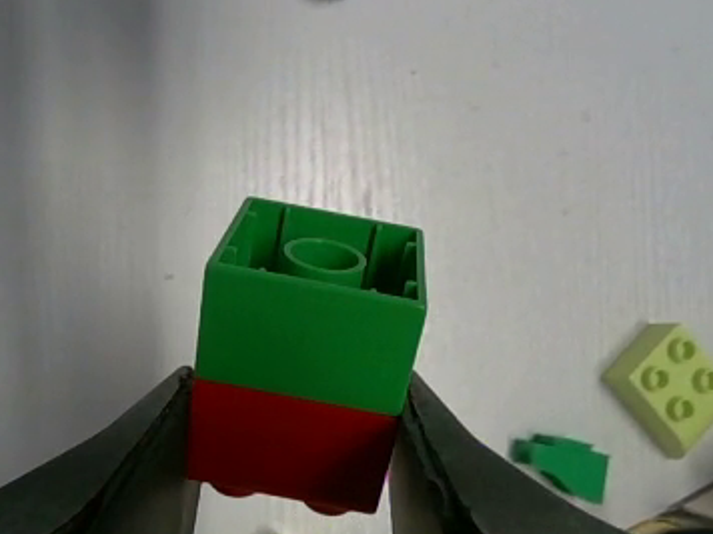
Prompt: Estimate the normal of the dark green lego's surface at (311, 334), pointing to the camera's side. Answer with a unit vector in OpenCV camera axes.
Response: x=-0.05, y=0.37, z=-0.93

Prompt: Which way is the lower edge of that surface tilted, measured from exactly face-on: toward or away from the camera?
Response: away from the camera

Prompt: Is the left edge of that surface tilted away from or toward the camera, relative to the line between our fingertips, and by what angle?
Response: 4 degrees away from the camera

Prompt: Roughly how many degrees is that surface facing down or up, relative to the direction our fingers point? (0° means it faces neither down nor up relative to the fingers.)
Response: 27 degrees up

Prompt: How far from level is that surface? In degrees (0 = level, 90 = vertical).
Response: 32 degrees

